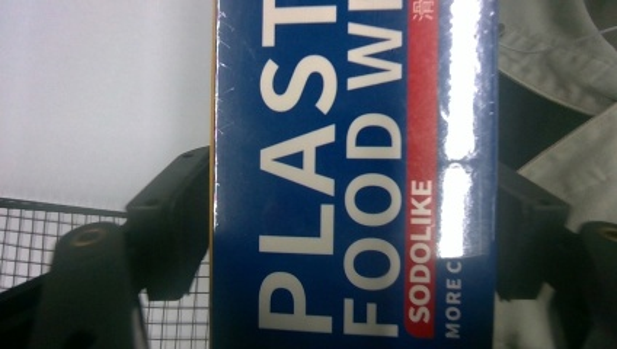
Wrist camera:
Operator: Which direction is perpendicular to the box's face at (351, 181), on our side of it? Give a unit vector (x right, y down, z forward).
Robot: x=-0.11, y=0.00, z=-0.99
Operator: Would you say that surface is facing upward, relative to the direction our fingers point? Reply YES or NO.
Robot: YES
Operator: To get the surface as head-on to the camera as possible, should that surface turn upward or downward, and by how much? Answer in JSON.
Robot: {"turn": "up", "degrees": 1}
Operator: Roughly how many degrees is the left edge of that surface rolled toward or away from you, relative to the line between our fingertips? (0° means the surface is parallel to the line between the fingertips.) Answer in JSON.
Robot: {"direction": "away", "degrees": 6}
